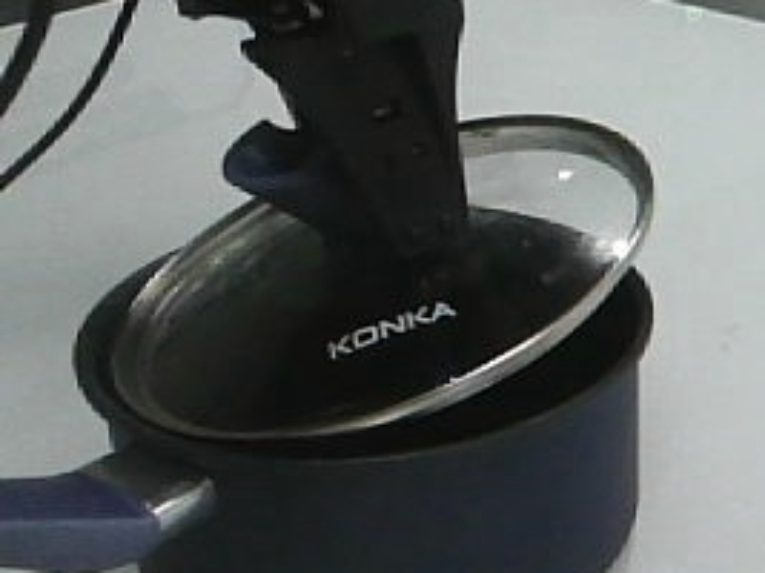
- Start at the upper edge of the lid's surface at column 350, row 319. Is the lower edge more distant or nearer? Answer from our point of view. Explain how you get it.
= Normal (right, down, forward): (-0.25, -0.79, -0.56)
Result: Nearer
